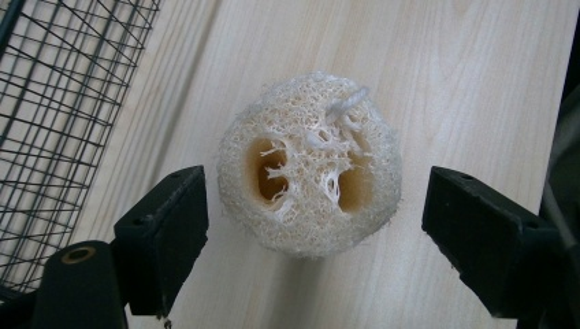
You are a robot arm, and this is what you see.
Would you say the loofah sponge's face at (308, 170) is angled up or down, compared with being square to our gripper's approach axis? Up.
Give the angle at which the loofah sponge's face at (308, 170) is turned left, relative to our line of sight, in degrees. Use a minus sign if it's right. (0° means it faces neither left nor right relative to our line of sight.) 0
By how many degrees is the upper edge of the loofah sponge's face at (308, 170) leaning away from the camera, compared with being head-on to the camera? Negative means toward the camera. -6
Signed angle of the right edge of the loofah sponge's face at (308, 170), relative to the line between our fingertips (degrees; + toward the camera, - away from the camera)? 3
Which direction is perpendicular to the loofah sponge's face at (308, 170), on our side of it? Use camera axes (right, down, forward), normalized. (-0.06, 0.09, -0.99)
